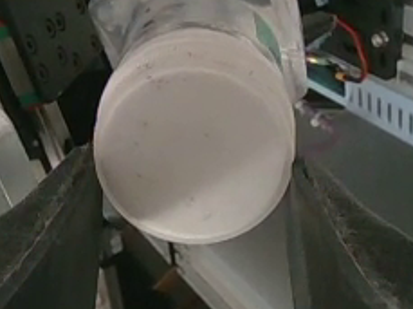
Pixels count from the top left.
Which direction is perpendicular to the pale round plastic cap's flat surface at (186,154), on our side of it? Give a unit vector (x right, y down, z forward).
(-0.02, 0.38, -0.92)
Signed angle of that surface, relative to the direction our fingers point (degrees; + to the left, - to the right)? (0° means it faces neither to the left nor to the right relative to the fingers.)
2
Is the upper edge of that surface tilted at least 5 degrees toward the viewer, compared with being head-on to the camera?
Yes
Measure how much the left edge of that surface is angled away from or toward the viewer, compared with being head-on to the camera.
Away by 3 degrees
